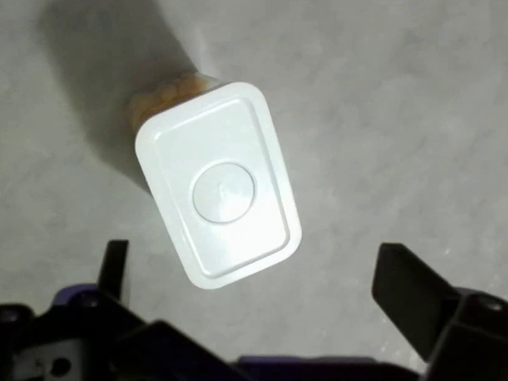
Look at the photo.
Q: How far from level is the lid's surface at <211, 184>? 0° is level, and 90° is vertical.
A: 2°
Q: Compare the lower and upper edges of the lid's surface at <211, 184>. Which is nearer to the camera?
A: upper
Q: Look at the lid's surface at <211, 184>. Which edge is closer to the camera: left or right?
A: left
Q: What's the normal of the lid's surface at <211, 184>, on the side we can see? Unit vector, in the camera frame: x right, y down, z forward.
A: [0.35, 0.33, -0.88]
